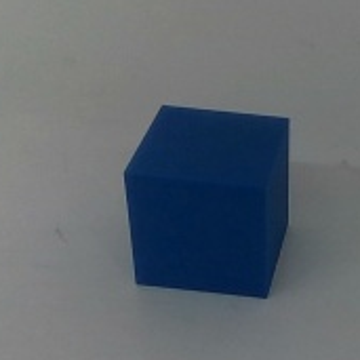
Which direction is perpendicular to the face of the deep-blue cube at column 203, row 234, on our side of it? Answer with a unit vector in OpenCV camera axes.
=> [-0.20, 0.58, -0.79]
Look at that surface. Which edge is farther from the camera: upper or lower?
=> Lower.
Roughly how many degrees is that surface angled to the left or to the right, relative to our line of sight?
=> 14° left.
